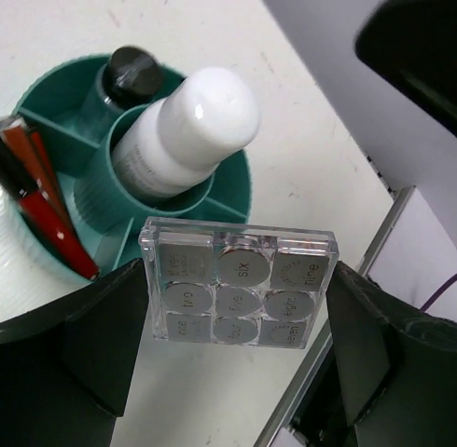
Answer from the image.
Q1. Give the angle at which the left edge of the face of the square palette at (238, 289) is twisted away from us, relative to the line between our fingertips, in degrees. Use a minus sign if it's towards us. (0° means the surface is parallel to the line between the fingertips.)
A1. 2

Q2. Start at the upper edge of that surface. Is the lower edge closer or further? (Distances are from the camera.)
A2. Further.

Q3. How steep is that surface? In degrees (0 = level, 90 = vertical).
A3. 58°.

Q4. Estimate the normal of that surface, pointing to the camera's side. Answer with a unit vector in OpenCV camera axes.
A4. (-0.09, 0.59, -0.80)

